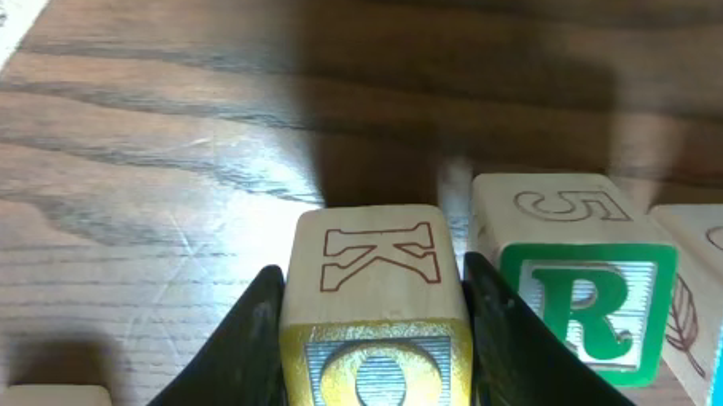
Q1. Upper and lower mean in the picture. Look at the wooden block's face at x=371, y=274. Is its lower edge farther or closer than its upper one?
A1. Closer.

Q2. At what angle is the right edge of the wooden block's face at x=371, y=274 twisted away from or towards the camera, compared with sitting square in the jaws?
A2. Towards by 5 degrees.

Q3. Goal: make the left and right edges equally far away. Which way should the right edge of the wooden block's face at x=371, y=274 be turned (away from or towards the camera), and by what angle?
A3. Turn it away from the camera by 5 degrees.

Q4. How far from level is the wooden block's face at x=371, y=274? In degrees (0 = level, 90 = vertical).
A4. 79 degrees.

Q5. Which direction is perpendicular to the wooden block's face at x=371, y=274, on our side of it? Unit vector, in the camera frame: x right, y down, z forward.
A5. [-0.08, -0.80, -0.60]

